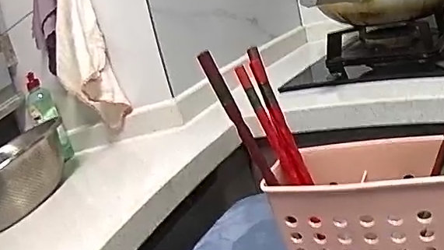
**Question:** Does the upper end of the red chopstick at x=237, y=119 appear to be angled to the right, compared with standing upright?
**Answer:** no

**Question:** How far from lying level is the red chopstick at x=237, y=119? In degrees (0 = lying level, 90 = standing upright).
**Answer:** 76 deg

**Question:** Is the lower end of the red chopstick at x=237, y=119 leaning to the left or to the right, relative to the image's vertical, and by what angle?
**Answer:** to the right by 29 deg

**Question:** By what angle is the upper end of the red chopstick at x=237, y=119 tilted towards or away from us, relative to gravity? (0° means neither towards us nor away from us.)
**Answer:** away from us by 8 deg

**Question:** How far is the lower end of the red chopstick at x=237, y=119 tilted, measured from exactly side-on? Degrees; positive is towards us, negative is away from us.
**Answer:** -8

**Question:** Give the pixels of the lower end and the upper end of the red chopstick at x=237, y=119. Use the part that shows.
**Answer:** x=274, y=186 and x=201, y=52

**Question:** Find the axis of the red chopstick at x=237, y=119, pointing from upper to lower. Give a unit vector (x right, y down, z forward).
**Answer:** x=0.51, y=0.85, z=0.12

